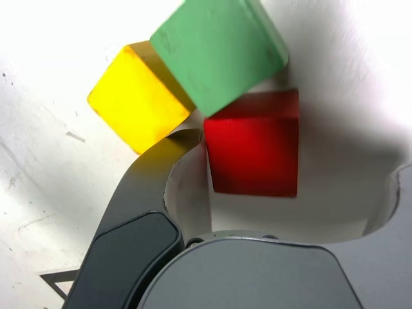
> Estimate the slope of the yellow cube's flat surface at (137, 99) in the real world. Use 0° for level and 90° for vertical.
1°
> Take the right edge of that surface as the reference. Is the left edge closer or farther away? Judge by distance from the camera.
farther away
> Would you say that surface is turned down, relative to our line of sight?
yes
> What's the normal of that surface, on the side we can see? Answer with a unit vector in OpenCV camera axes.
x=-0.29, y=0.47, z=-0.83
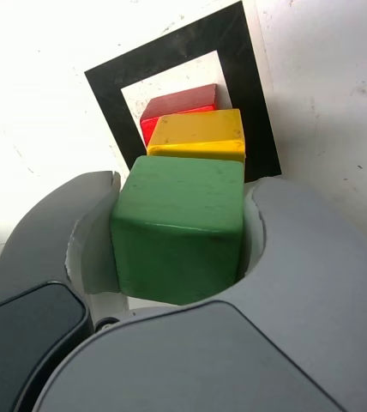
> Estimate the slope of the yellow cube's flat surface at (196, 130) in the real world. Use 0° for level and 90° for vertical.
86°
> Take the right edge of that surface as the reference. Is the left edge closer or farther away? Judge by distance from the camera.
farther away
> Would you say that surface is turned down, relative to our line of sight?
no
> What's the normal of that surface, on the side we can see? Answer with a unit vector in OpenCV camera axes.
x=-0.07, y=-0.80, z=-0.60
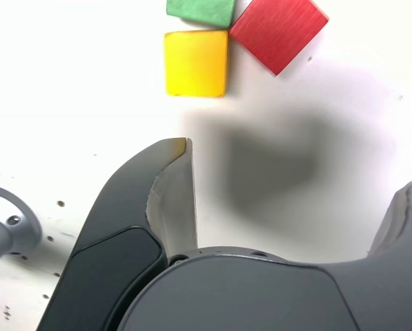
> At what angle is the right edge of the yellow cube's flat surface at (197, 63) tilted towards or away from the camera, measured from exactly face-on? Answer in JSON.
{"direction": "towards", "degrees": 8}
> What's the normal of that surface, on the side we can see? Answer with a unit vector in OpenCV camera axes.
x=-0.11, y=0.47, z=-0.88
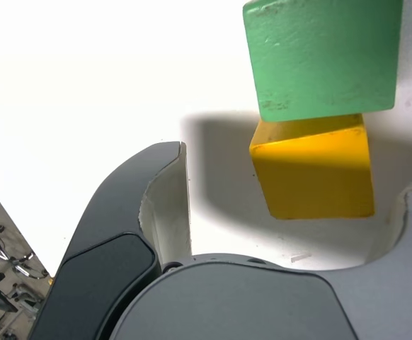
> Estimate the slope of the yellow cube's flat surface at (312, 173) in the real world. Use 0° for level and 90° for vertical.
0°
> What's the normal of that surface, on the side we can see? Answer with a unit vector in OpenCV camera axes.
x=-0.32, y=0.56, z=-0.77
